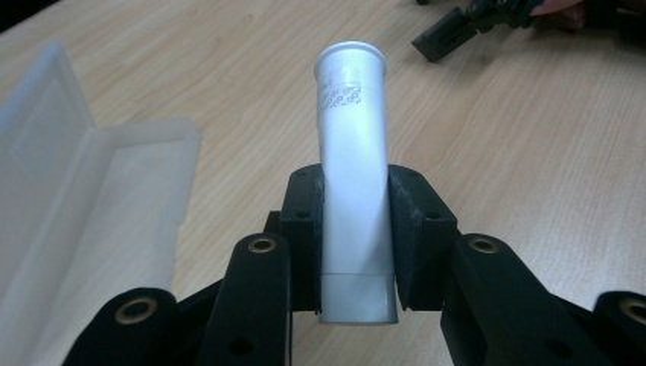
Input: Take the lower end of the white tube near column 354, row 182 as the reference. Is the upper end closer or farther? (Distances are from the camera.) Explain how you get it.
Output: Ends: upper column 349, row 42; lower column 360, row 322
Axis, lower to upper (right, down, forward): x=0.00, y=-0.93, z=0.36
Result: Farther
